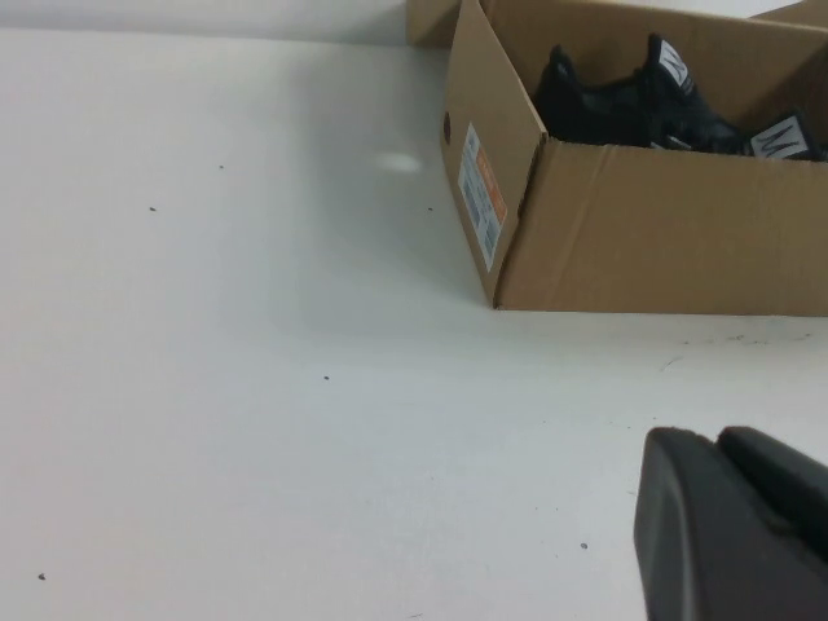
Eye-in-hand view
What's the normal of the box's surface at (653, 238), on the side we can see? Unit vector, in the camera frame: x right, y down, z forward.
x=0.14, y=0.71, z=-0.69
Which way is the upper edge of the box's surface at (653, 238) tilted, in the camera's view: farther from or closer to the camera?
Closer.
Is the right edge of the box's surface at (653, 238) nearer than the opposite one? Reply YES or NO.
NO
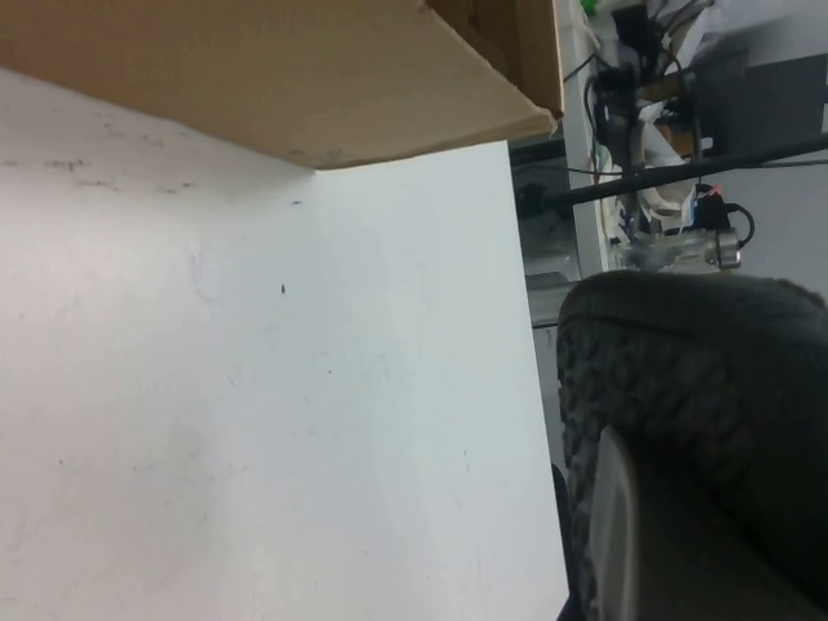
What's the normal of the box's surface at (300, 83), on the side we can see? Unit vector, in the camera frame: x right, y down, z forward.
x=0.05, y=1.00, z=-0.04
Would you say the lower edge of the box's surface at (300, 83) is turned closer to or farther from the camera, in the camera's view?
Farther.
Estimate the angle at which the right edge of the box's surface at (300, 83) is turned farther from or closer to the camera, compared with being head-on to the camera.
5° farther.
